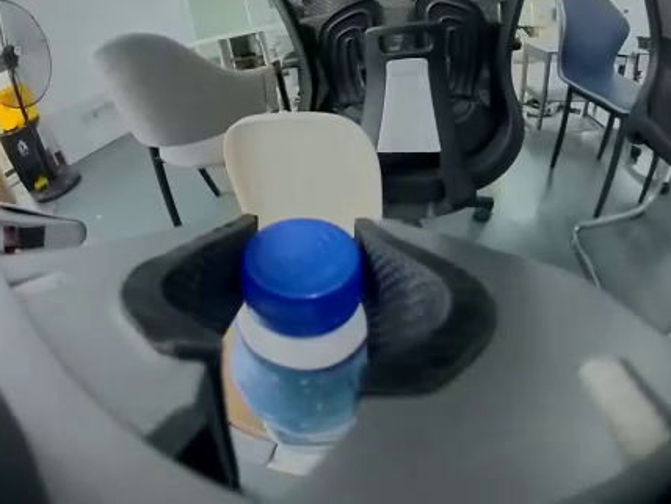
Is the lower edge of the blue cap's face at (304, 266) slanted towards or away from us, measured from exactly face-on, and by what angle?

towards by 20°

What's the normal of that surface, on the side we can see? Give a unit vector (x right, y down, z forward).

(0.07, -0.38, -0.92)

